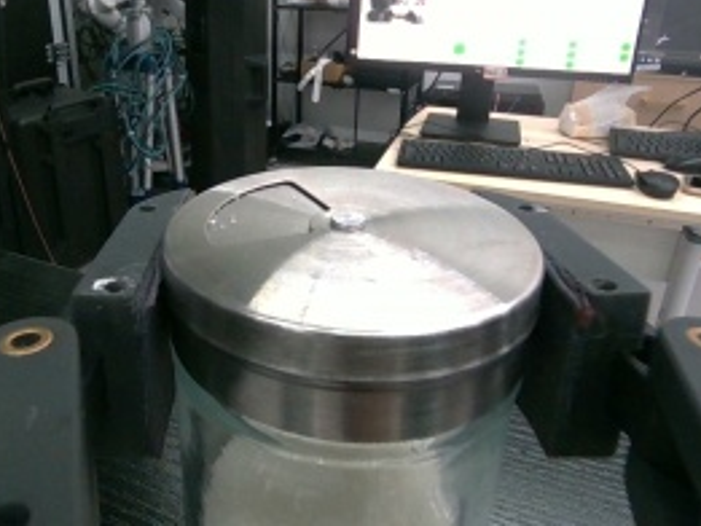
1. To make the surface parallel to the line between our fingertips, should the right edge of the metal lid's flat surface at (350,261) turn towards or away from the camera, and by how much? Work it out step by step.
Normal (right, down, forward): [0.08, -0.84, -0.54]
Line between the fingertips: [0.99, 0.00, 0.13]
Result: turn it towards the camera by 1 deg
